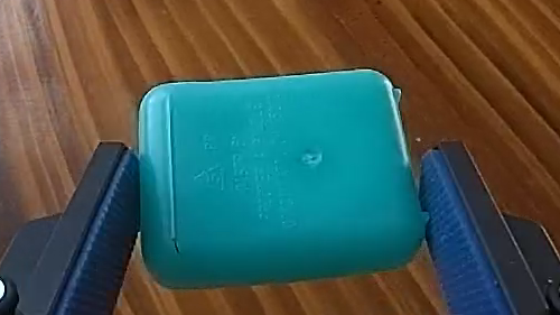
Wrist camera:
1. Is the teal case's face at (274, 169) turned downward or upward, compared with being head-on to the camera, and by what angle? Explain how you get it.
Normal (right, down, forward): (0.03, -0.38, -0.93)
Result: 21 degrees up
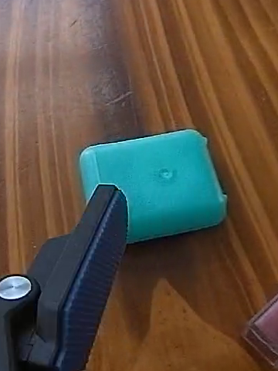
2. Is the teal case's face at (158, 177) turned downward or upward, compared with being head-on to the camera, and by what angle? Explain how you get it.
Normal (right, down, forward): (-0.01, -0.45, -0.89)
Result: 28 degrees up
